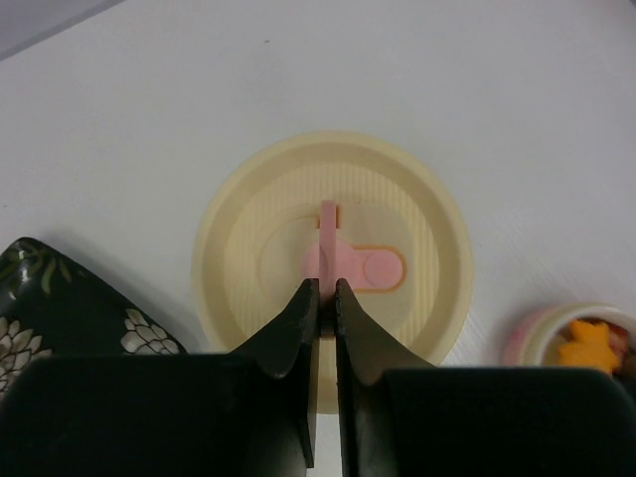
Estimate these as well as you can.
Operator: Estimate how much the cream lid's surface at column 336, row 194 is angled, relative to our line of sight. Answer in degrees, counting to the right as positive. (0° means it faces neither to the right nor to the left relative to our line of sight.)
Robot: -5
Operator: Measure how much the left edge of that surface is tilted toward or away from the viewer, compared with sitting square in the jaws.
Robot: Away from the viewer by 5 deg.
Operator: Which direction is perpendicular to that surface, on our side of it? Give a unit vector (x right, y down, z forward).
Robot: (-0.13, -0.05, -0.99)
